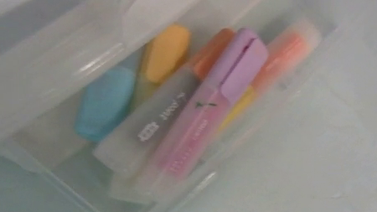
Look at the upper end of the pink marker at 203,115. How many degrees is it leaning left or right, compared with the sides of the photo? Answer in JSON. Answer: {"direction": "right", "degrees": 34}
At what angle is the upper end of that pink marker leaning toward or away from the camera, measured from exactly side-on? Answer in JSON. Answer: {"direction": "away", "degrees": 6}
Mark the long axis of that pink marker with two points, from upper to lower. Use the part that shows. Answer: 258,35 and 148,196
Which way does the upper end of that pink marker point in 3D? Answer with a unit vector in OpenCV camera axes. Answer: (0.56, -0.82, 0.10)
